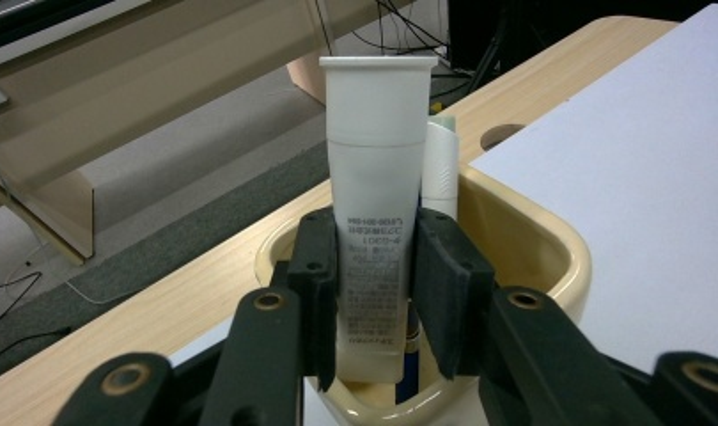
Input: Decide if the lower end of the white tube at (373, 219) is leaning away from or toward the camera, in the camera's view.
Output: Away.
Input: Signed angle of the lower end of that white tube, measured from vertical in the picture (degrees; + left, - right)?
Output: 2
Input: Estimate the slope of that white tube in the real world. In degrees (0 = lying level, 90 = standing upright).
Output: 60°.
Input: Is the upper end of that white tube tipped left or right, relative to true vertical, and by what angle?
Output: Right by 24°.
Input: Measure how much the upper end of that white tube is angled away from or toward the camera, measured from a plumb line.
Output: Away by 21°.
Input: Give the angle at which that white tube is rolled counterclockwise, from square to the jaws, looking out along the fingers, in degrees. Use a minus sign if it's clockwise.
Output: 0
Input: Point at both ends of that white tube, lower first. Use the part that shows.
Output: (368, 382) and (379, 57)
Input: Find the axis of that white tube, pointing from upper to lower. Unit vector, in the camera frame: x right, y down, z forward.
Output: [-0.02, 0.95, 0.32]
